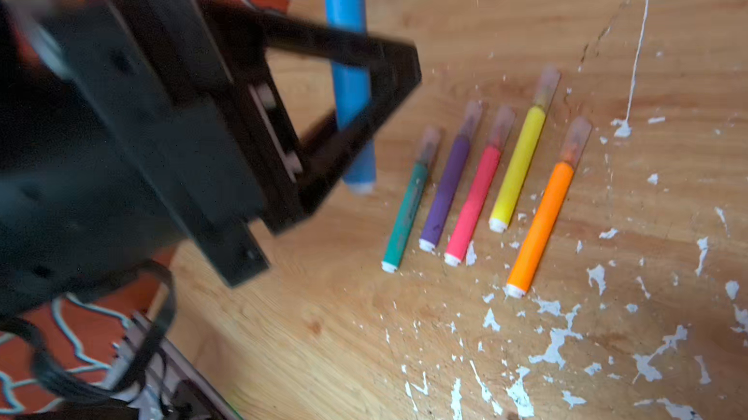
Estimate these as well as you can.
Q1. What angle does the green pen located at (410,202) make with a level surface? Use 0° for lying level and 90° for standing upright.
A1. 1 degree

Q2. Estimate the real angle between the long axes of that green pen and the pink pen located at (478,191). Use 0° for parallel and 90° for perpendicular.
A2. 6 degrees

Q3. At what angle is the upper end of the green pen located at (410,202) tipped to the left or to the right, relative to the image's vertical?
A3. Right by 18 degrees

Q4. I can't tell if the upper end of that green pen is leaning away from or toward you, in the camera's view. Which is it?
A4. Away

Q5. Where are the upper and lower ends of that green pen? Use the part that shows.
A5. (435,126) and (388,272)

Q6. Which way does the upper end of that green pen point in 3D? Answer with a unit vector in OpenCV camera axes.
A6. (0.34, -0.90, 0.29)

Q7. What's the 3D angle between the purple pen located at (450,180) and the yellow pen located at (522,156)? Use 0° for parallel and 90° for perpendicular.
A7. 3 degrees

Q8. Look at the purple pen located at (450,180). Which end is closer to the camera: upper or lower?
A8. Lower

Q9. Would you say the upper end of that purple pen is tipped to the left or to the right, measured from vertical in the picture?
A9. Right

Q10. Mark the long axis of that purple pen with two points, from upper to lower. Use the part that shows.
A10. (476,101) and (426,251)

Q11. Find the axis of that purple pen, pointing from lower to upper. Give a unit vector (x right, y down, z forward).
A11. (0.36, -0.90, 0.24)

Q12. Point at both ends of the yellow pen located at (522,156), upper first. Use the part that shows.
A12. (554,66) and (495,231)

